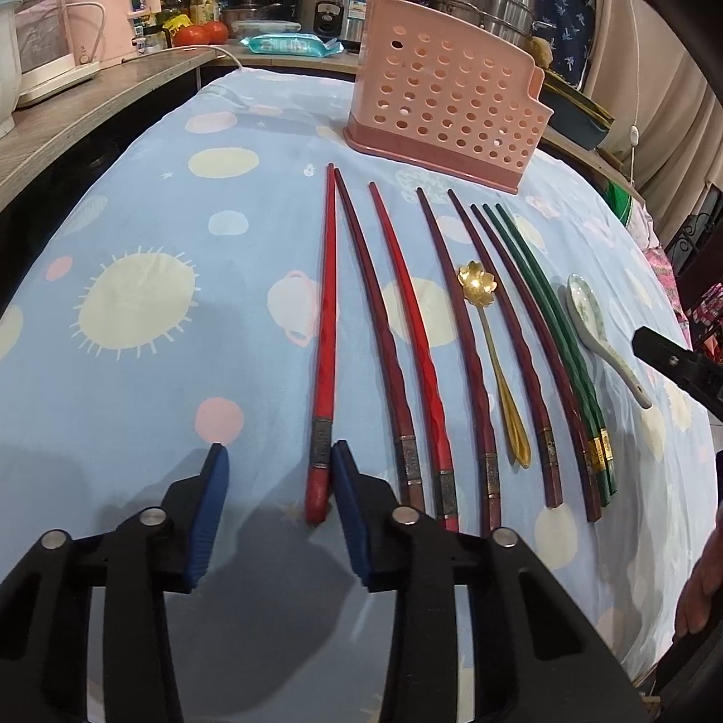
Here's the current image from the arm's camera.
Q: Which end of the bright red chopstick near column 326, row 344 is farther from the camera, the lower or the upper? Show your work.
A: Ends: upper column 330, row 164; lower column 314, row 524
Axis, lower to upper (right, down, forward): (-0.01, -0.87, 0.50)
Result: Upper
